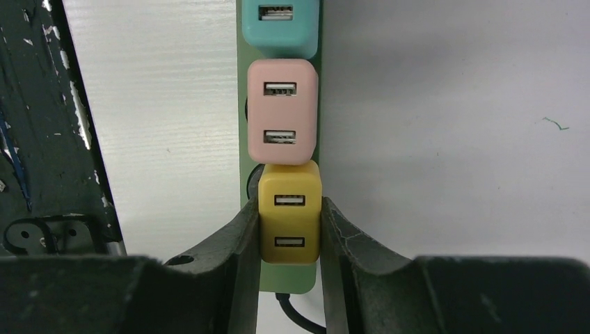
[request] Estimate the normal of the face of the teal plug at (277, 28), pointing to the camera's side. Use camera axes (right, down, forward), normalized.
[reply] (-0.09, 0.27, -0.96)
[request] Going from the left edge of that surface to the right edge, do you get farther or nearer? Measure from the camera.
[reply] nearer
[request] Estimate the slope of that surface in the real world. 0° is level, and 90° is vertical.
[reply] 1°
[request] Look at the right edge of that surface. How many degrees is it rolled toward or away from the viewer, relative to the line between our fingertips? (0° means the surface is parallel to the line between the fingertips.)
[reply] toward the viewer by 5°
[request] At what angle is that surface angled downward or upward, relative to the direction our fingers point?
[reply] upward by 35°
